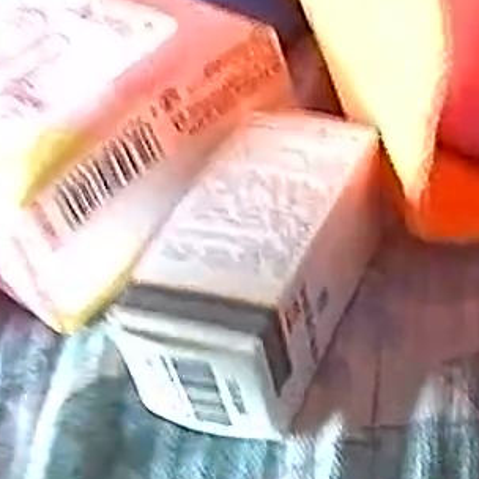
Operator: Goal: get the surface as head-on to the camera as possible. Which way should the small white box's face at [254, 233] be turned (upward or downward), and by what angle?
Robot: turn it down by 44°
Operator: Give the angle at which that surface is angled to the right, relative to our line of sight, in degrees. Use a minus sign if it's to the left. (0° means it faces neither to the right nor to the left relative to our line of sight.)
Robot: -13
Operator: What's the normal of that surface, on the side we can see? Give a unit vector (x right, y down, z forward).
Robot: [-0.18, -0.69, -0.71]
